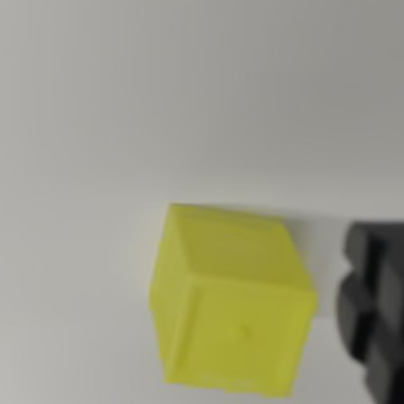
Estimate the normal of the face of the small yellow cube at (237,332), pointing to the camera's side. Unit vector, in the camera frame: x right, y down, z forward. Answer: x=0.12, y=0.49, z=-0.86
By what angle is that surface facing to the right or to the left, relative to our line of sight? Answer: 11° to the right
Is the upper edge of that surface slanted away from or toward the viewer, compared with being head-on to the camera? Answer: toward the viewer
